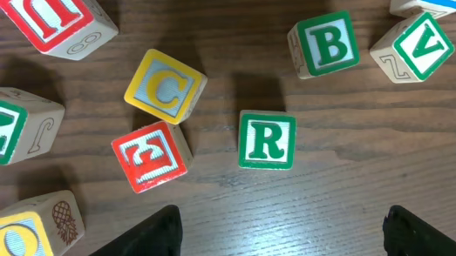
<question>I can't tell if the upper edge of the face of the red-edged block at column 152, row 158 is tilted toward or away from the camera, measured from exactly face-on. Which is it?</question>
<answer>toward</answer>
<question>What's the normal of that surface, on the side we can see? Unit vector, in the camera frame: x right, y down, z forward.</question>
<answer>[-0.03, 0.13, -0.99]</answer>
